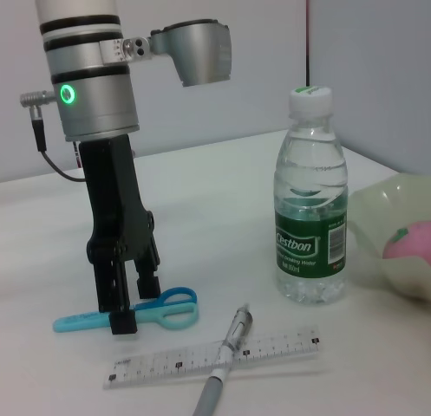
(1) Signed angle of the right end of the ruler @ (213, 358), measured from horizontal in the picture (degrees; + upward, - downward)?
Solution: 10
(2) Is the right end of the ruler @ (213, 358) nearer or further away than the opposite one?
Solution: nearer
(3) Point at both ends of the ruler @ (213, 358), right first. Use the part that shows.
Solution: (320, 340) and (103, 377)
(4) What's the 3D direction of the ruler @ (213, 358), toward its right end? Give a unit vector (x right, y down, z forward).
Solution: (0.97, -0.20, -0.10)
